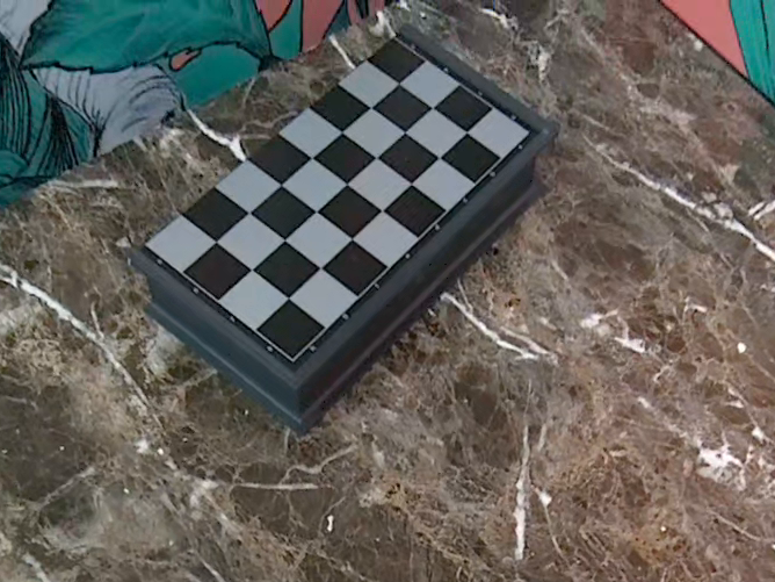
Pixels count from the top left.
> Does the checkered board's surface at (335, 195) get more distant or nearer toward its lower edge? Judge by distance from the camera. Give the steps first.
Normal (right, down, forward): [0.04, -0.70, -0.72]
Result: Nearer.
